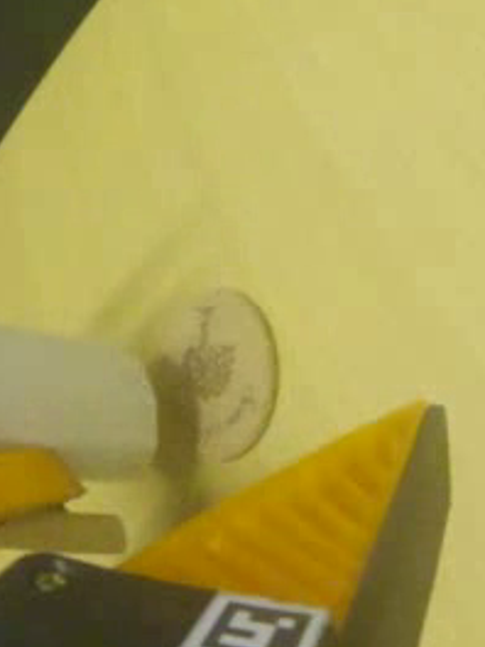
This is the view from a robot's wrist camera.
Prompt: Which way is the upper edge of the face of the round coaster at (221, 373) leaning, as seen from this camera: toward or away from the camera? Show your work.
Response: Normal (right, down, forward): [-0.78, -0.16, -0.61]
Result: Away

